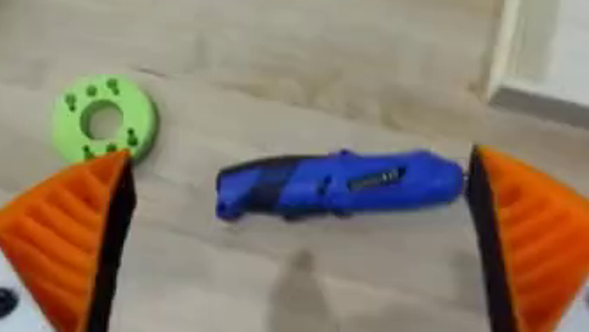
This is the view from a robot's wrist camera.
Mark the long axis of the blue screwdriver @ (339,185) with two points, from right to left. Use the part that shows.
(465,180) and (216,190)
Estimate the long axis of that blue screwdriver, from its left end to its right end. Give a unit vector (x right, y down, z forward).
[1.00, -0.04, -0.05]
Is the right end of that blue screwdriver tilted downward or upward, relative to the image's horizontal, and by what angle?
Upward by 2 deg.
